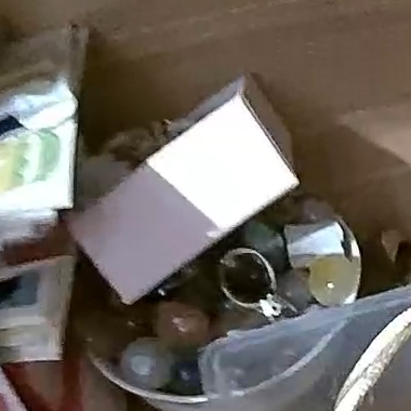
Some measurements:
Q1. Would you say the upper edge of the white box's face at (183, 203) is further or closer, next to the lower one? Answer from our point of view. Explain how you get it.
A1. Normal (right, down, forward): x=-0.07, y=0.32, z=-0.94
Result: Closer.

